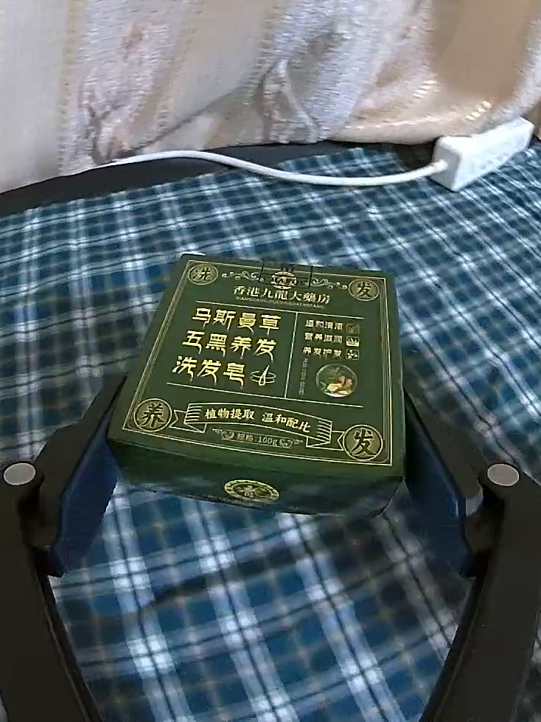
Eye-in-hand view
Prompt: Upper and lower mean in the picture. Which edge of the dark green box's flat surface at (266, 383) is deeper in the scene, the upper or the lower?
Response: upper

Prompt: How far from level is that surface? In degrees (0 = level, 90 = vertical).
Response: 3°

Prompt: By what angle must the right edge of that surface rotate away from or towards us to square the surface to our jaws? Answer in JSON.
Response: {"turn": "away", "degrees": 1}

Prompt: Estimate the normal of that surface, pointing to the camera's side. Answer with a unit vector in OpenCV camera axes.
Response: x=0.01, y=-0.57, z=-0.82

